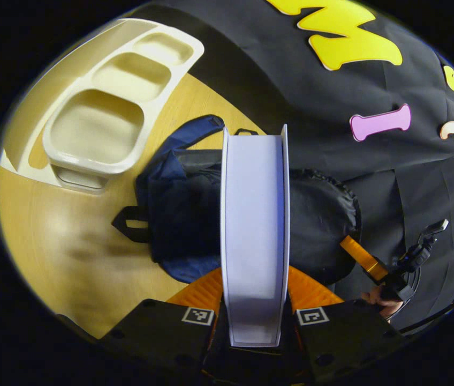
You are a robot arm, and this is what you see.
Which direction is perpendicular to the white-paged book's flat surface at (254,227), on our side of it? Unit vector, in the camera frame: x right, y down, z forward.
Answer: [-0.16, -0.11, -0.98]
